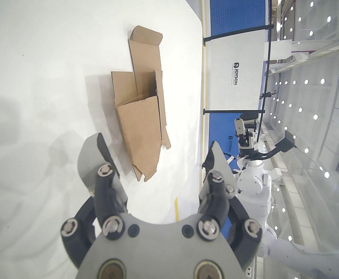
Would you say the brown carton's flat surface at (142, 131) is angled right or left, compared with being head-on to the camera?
Right

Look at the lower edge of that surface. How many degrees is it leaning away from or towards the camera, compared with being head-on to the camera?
11° away

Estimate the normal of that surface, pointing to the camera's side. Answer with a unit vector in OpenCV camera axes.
(0.87, 0.16, -0.46)

